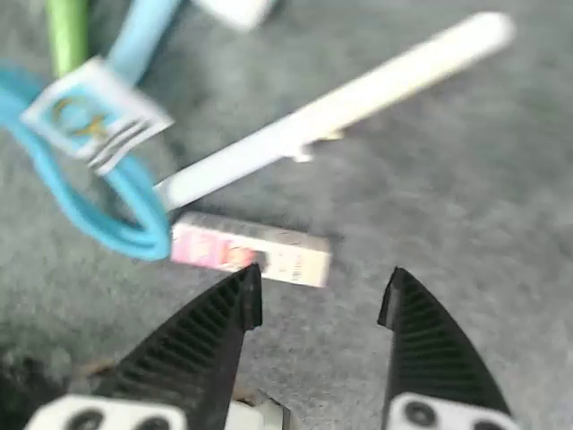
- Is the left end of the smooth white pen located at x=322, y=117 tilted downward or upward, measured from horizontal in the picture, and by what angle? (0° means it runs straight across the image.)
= 27° down
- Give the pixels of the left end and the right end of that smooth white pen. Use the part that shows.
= x=160, y=199 and x=511, y=21
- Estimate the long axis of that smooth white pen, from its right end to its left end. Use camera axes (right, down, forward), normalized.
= x=-0.89, y=0.42, z=0.20
